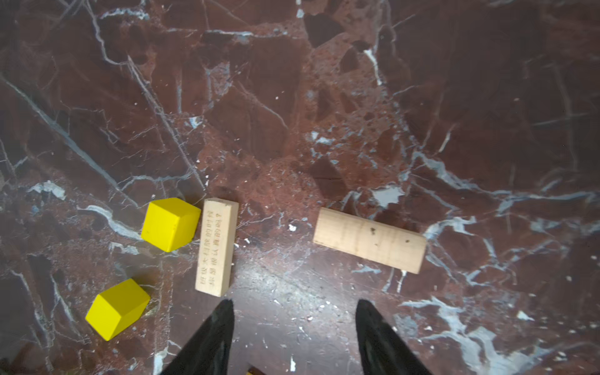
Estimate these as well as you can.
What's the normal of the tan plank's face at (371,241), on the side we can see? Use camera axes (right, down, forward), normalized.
[-0.17, 0.05, -0.98]

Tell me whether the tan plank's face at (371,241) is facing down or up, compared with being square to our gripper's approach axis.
Up

